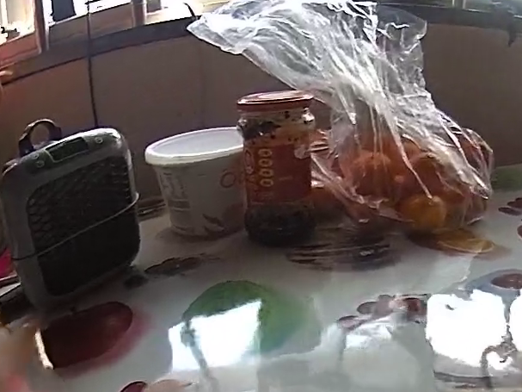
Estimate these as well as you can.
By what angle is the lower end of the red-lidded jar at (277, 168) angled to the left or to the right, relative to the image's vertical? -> 1° right
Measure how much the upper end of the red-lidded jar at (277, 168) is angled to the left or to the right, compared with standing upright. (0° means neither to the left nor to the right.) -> 2° right
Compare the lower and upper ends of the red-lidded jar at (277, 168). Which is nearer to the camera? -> upper
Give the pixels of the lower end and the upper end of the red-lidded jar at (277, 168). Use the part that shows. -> (279, 245) and (276, 91)
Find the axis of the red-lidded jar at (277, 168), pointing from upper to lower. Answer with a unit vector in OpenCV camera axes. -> x=0.06, y=0.94, z=0.33
